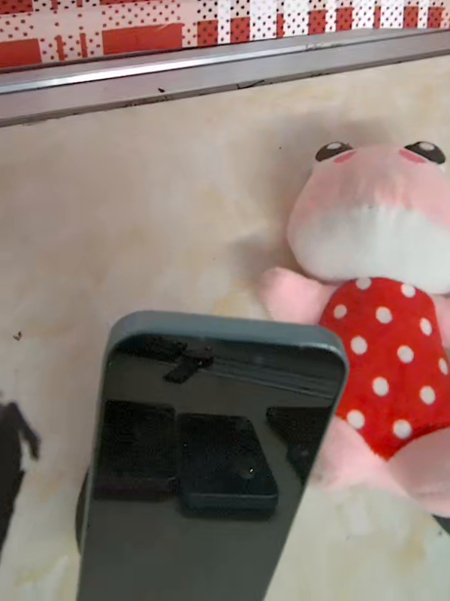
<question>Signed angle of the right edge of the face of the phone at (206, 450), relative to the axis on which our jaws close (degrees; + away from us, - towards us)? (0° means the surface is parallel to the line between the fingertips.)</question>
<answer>6</answer>
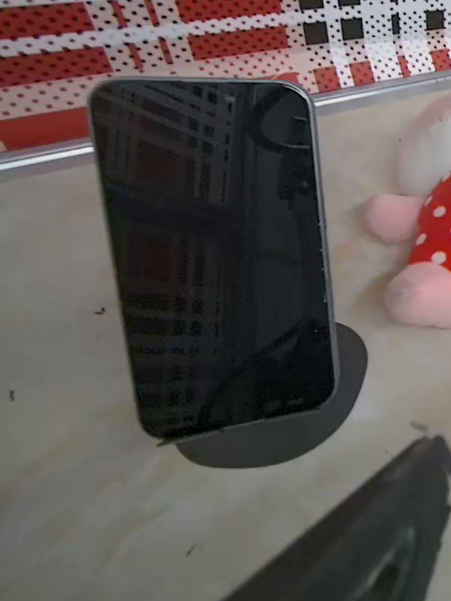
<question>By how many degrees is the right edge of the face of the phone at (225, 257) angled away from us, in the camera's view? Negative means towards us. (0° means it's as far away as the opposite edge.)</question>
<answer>-14</answer>
